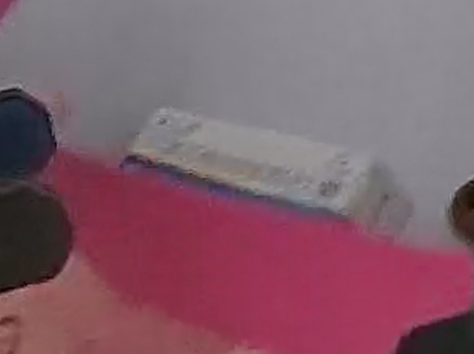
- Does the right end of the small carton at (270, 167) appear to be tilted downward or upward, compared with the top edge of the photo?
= Down.
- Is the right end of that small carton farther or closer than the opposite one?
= Closer.
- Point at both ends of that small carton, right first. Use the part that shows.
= (410, 202) and (131, 128)
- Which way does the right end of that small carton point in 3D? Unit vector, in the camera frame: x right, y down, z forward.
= (0.68, 0.18, -0.71)
